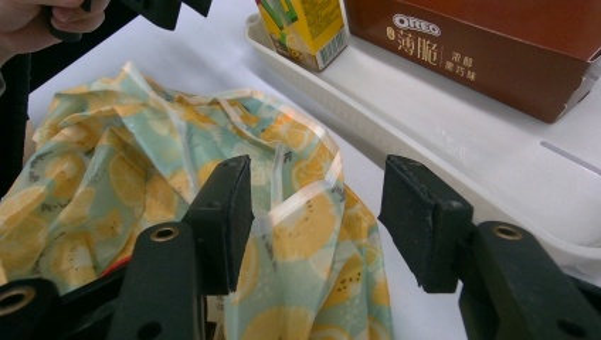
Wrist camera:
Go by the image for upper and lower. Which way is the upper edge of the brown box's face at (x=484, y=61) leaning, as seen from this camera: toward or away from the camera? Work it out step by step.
Normal (right, down, forward): [-0.72, 0.68, -0.14]
Result: Toward.

